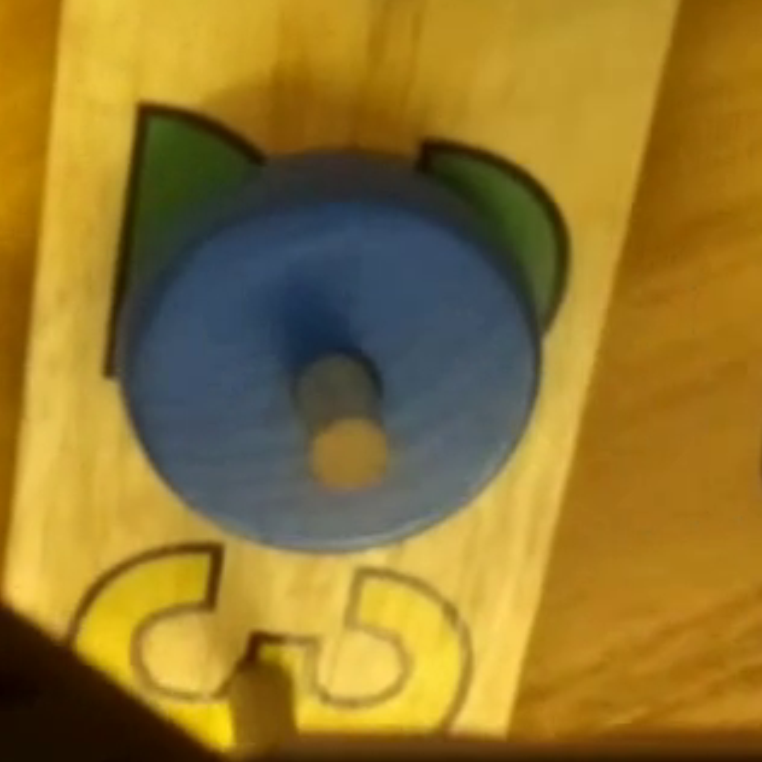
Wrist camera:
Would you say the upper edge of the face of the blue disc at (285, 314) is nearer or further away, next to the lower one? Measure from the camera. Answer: nearer
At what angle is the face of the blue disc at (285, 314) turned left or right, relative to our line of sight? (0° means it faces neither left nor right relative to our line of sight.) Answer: right by 5 deg
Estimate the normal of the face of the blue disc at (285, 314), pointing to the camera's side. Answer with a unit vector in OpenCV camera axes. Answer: [0.13, 0.49, -0.86]
